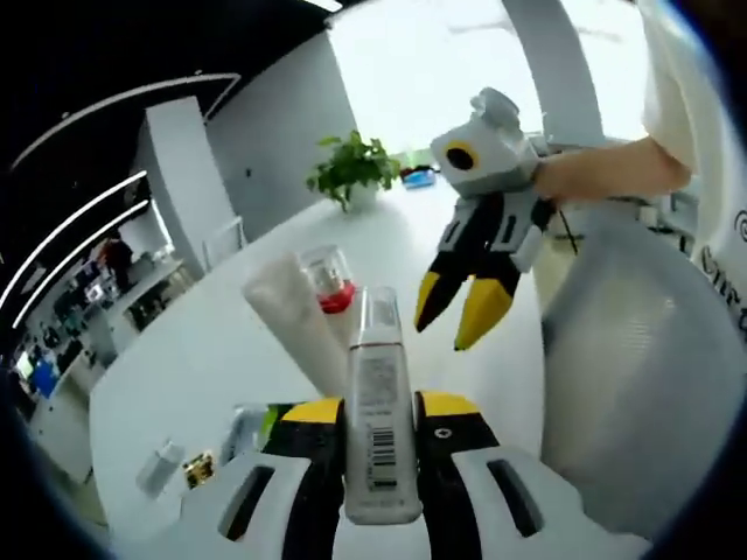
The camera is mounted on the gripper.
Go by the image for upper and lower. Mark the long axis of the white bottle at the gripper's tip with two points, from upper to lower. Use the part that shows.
(379,288) and (378,524)
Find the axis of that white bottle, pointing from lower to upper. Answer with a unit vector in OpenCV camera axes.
(0.02, -0.63, 0.78)
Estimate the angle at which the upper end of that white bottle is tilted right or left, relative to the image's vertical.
0°
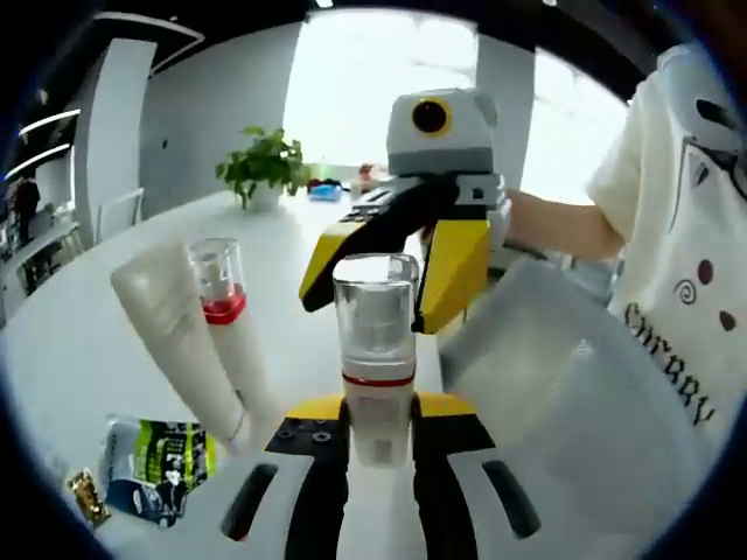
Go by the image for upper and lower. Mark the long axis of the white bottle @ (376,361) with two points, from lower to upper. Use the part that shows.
(381,466) and (372,254)
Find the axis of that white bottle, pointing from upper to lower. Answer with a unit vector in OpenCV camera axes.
(0.04, 0.97, 0.25)
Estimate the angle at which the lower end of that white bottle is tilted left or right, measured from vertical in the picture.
right by 2°
